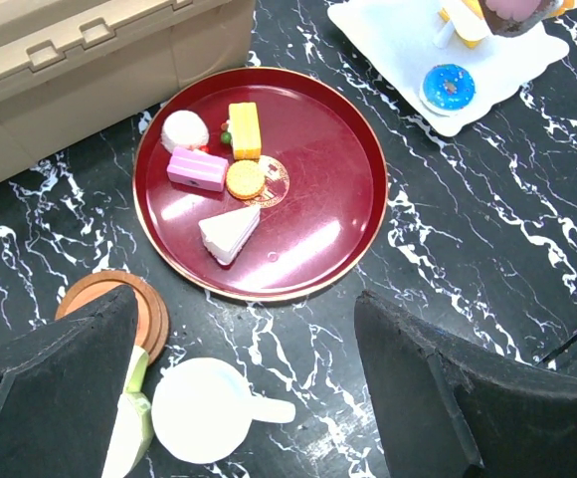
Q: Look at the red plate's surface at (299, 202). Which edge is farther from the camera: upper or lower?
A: The upper edge.
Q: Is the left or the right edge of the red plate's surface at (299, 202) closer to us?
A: The left edge.
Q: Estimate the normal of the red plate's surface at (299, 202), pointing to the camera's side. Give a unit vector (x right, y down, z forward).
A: (0.12, -0.29, -0.95)
